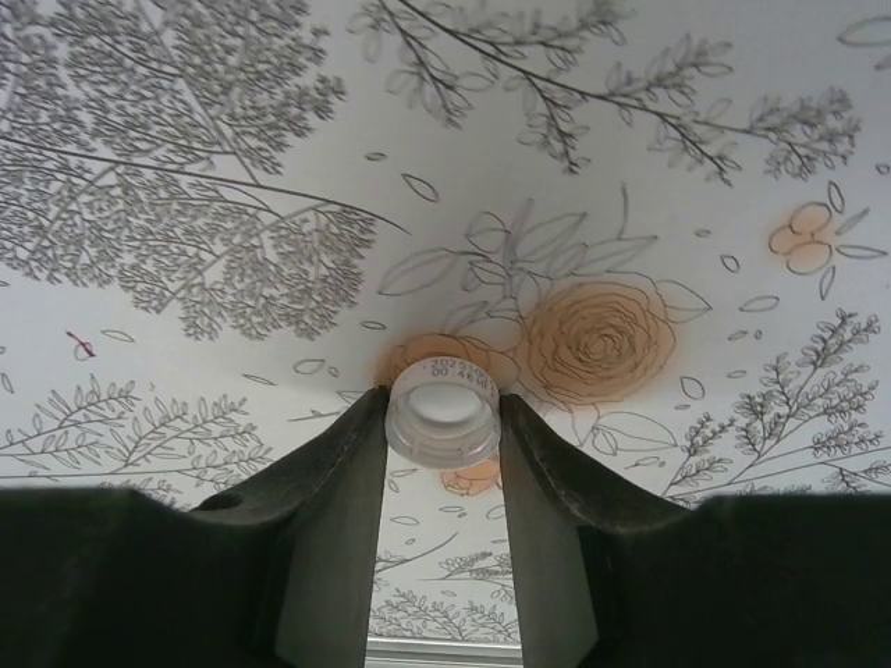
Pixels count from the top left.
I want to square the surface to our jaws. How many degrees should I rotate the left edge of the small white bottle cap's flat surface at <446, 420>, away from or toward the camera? turn it away from the camera by 2°
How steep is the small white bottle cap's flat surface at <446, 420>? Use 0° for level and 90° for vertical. 14°
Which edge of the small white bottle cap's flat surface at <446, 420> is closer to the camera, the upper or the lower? upper
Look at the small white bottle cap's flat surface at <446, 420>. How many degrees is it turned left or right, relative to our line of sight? right by 2°
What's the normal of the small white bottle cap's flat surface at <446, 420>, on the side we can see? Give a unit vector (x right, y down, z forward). (0.03, 0.35, -0.93)
